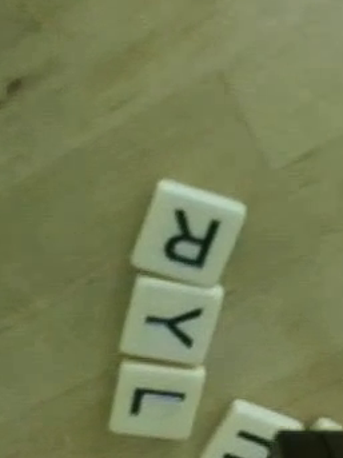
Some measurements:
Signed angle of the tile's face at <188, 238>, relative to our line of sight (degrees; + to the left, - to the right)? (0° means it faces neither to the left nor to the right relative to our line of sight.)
-7
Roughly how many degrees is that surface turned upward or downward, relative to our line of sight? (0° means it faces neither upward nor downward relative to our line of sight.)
25 degrees down
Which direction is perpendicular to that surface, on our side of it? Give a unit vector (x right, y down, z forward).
[0.09, 0.41, -0.91]
